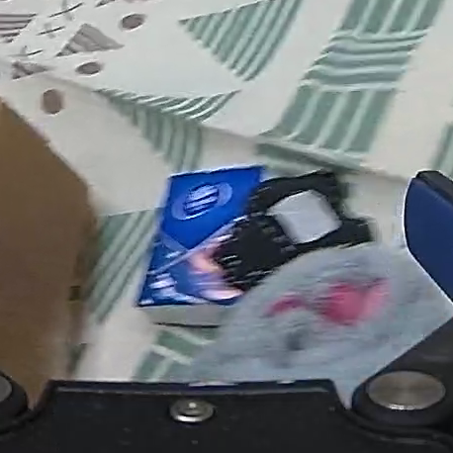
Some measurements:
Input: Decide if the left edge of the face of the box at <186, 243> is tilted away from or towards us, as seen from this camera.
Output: Away.
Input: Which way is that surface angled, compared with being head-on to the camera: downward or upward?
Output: Up.
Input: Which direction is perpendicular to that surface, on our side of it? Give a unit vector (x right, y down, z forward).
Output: (-0.42, -0.49, -0.76)
